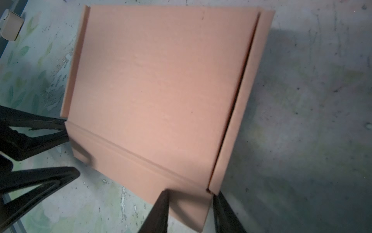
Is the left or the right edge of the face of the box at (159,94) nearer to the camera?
Right
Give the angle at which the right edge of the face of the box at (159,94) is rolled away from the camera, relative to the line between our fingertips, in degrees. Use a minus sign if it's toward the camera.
-22
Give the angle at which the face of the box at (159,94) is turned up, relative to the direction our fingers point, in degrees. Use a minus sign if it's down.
26
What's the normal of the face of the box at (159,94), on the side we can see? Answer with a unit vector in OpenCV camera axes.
x=-0.39, y=-0.02, z=-0.92
